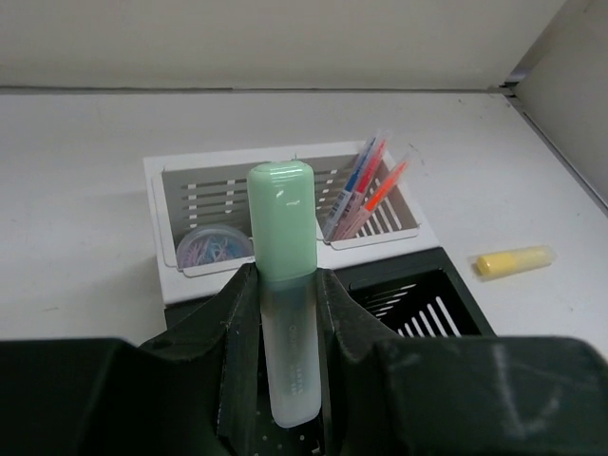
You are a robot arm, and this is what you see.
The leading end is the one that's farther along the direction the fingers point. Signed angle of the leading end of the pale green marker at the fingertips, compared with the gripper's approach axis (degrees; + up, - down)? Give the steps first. Ends: upper (x=284, y=161); lower (x=294, y=426)
Axis, lower to upper (right, down, forward): x=-0.02, y=-0.95, z=-0.32
Fingers: x=0.00, y=-0.77, z=0.64
Result: 59
